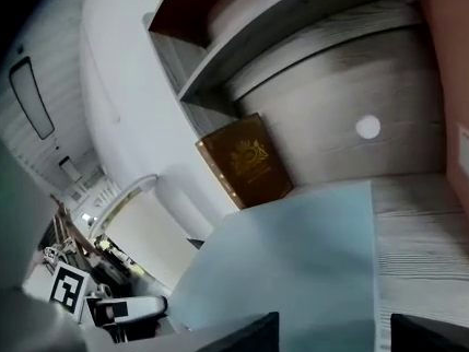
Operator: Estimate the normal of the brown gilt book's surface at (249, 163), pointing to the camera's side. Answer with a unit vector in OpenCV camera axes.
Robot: x=0.39, y=-0.10, z=-0.92
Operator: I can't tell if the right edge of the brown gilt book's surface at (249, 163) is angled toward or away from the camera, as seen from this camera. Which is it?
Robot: away
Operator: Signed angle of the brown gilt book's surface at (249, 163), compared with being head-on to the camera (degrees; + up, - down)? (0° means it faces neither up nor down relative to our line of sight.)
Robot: 10
